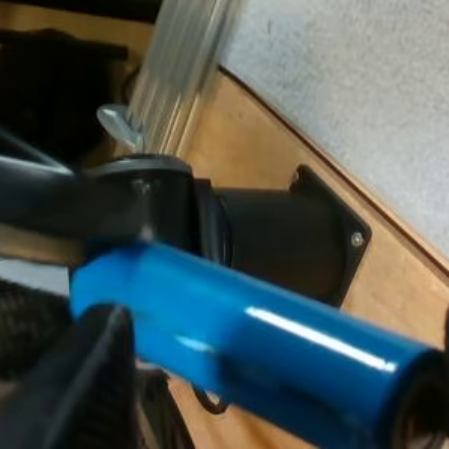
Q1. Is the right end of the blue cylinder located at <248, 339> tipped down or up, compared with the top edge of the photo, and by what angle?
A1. Down by 26°

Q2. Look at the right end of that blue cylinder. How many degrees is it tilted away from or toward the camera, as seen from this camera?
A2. Toward by 43°

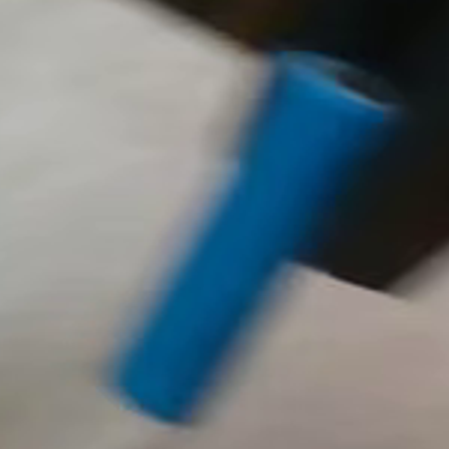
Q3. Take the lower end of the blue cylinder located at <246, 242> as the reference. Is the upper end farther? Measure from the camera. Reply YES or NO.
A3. NO

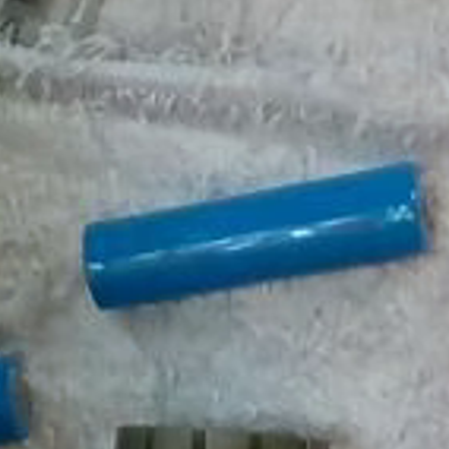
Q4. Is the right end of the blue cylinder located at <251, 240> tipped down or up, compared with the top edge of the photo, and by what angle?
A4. Up by 11°

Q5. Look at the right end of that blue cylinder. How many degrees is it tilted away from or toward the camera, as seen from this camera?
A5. Toward by 8°

